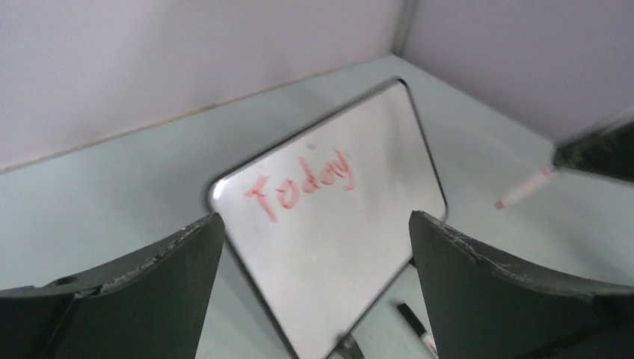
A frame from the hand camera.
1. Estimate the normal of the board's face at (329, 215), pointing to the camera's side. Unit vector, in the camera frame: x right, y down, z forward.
[0.62, -0.04, -0.79]
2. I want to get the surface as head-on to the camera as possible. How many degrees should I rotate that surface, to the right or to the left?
turn it 40° to the left
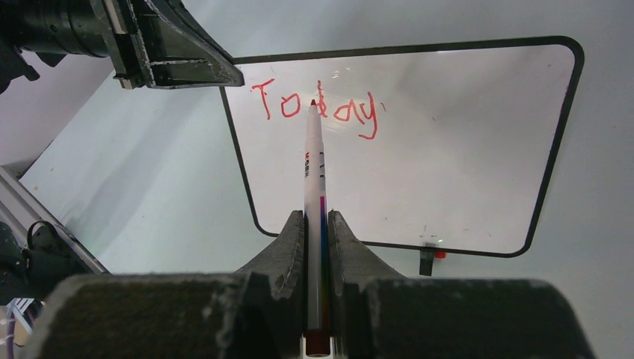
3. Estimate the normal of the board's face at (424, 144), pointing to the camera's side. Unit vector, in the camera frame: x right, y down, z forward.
[-0.32, 0.48, -0.82]
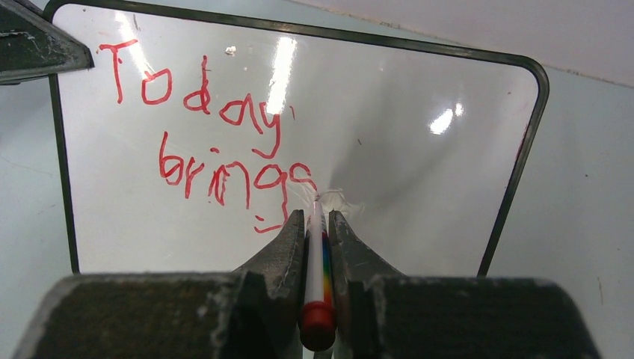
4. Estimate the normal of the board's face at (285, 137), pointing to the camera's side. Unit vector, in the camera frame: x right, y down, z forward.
[-0.10, 0.27, -0.96]
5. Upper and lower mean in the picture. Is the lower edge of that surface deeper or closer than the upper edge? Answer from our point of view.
deeper
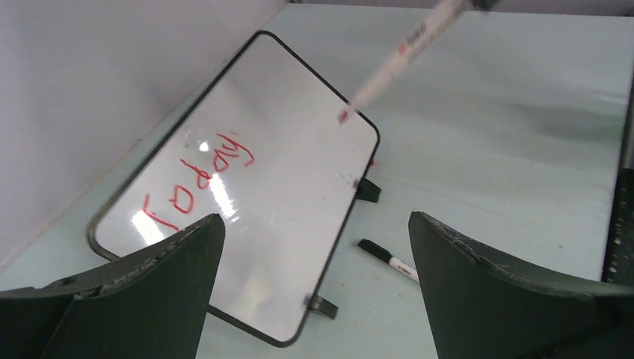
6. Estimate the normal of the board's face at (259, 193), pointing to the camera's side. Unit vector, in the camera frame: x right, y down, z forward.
[0.53, -0.25, -0.81]
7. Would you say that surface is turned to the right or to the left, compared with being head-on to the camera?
to the right
